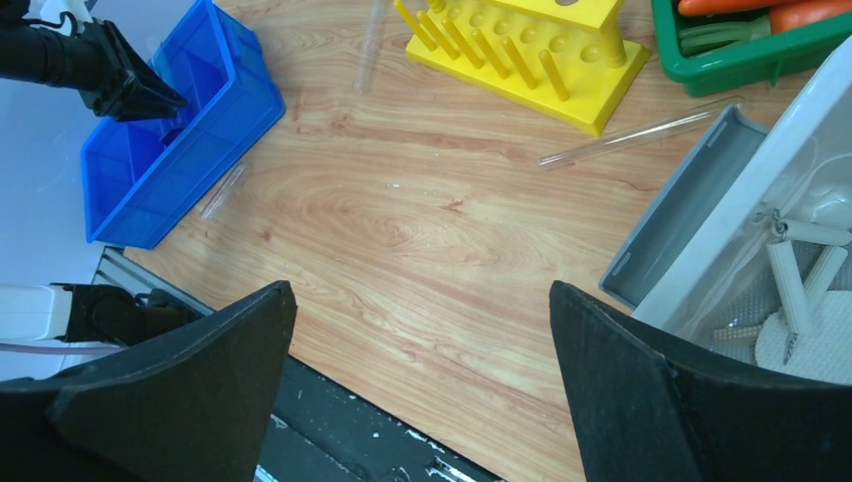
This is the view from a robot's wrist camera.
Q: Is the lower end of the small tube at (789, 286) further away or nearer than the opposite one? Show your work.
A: Ends: lower (802, 333); upper (777, 241)
Axis, upper to lower (right, down, forward): x=0.40, y=0.89, z=0.21
Result: further away
